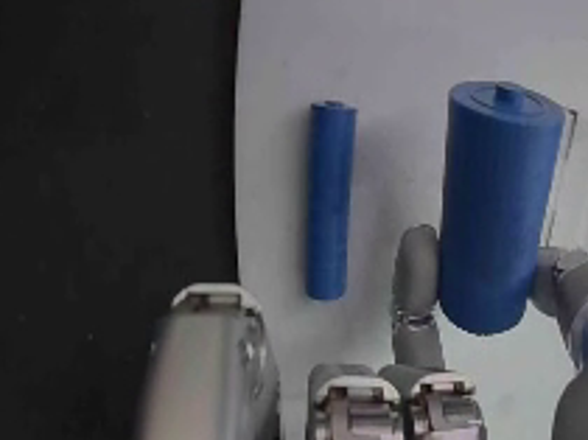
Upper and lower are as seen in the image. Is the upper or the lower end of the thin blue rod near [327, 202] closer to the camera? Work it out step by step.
Ends: lower [326, 301]; upper [332, 101]
Axis, upper to lower (right, down, forward): (0.01, 0.97, 0.26)
Result: upper

